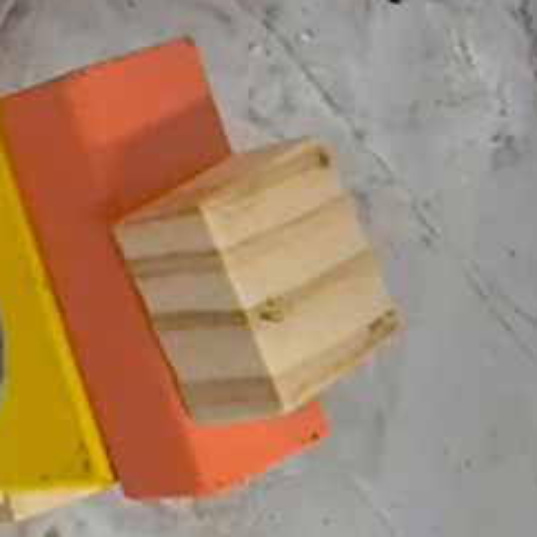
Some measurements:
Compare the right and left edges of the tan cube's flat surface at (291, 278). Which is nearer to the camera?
The left edge

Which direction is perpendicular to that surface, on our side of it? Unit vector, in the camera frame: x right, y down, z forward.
(0.82, -0.18, -0.54)

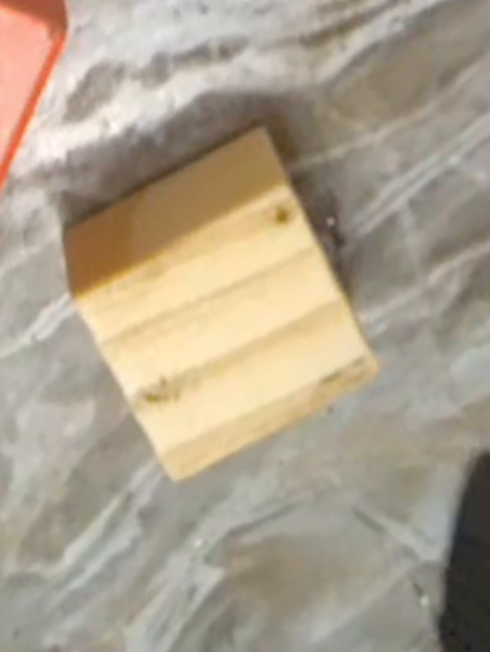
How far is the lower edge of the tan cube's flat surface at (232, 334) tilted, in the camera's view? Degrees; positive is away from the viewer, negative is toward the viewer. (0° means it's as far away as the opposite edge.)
35

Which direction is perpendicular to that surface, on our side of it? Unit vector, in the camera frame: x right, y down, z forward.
(0.18, 0.56, -0.81)

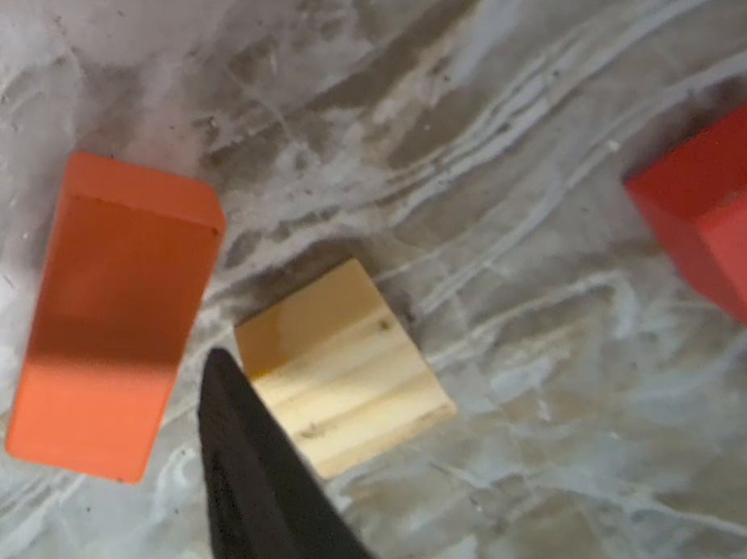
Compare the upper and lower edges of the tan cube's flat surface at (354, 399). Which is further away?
The lower edge

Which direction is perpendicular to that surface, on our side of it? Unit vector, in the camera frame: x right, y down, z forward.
(0.34, 0.57, -0.75)

